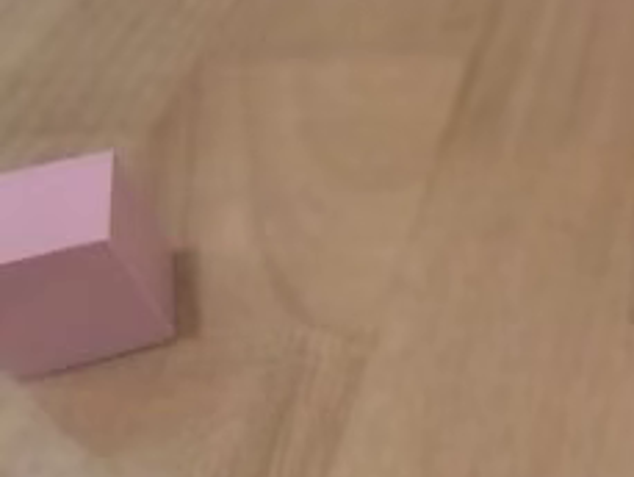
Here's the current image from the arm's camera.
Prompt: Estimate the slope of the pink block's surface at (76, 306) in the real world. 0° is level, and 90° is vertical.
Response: 89 degrees

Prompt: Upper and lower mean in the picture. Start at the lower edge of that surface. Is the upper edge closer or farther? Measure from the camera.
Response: Closer

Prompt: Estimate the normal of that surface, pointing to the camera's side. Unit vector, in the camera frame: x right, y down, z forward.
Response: (0.12, 0.63, -0.76)

